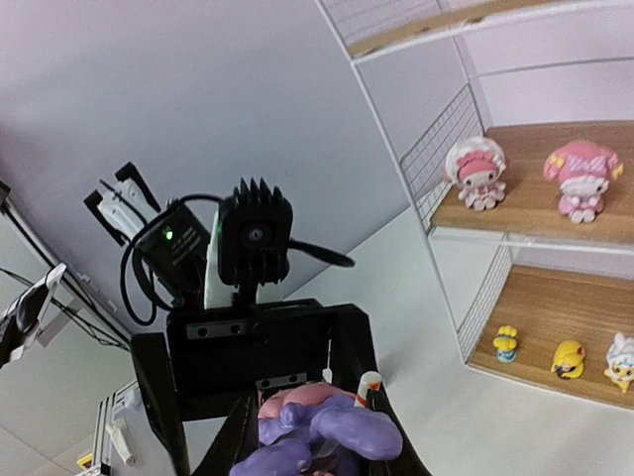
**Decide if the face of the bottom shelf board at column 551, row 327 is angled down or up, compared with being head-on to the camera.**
up

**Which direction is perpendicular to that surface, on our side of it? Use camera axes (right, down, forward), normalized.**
[-0.47, -0.74, -0.48]

